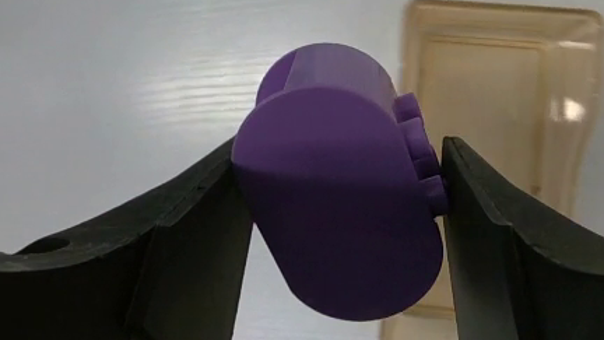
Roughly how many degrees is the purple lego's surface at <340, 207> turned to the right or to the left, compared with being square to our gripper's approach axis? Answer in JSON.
{"direction": "left", "degrees": 4}
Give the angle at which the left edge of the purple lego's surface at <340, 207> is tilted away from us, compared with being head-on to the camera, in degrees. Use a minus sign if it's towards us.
7
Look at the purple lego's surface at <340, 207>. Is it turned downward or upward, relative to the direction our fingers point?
Up
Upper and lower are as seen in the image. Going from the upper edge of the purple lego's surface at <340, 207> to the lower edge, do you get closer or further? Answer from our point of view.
Further
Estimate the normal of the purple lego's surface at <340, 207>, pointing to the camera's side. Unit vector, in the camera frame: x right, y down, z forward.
(-0.17, 0.46, -0.87)
